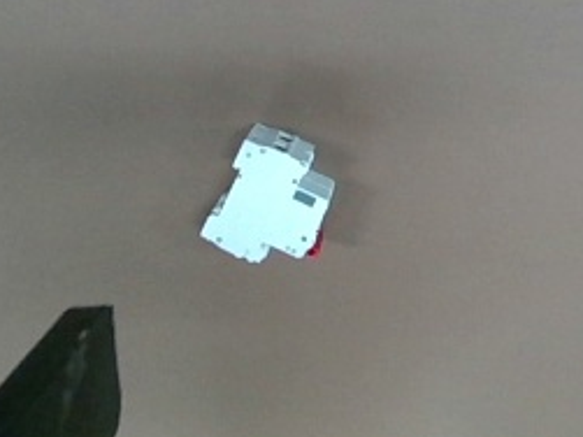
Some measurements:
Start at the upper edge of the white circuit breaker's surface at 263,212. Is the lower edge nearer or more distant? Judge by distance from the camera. More distant.
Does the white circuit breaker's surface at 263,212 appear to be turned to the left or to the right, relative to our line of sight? To the left.
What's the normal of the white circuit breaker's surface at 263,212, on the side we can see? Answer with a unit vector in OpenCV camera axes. [-0.17, 0.36, -0.92]
